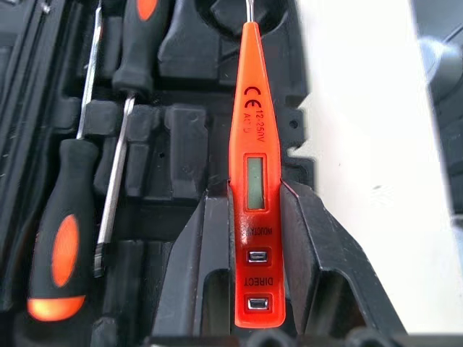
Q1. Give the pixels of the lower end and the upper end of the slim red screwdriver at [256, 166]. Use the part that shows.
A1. [261, 327] and [250, 0]

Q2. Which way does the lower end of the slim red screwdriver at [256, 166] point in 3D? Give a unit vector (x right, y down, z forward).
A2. x=0.02, y=0.99, z=-0.15

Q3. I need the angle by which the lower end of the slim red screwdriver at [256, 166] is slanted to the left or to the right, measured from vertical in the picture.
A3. 2 degrees to the right.

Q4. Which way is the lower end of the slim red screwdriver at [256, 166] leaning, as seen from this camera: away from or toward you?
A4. Toward me.

